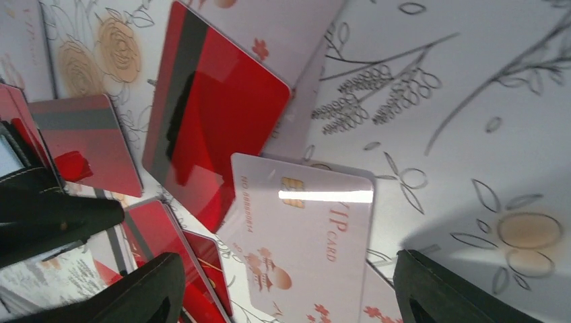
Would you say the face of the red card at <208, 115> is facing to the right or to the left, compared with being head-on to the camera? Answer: left
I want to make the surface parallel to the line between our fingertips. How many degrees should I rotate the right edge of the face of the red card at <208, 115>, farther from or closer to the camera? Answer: turn it 27 degrees farther from the camera
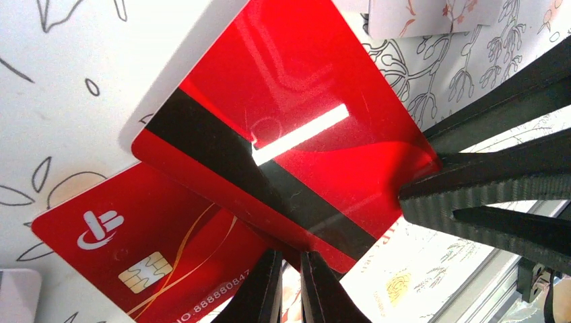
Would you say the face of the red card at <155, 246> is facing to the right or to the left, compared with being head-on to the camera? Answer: right
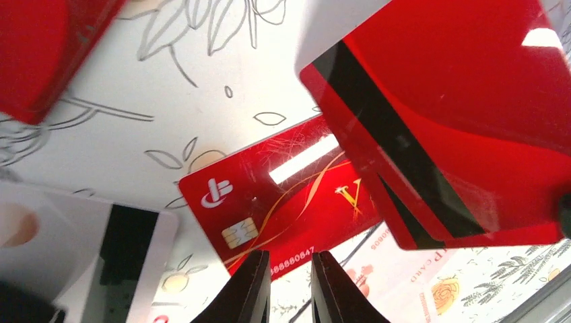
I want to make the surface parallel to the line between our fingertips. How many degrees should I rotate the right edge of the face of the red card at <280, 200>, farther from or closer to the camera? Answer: turn it 21 degrees closer to the camera
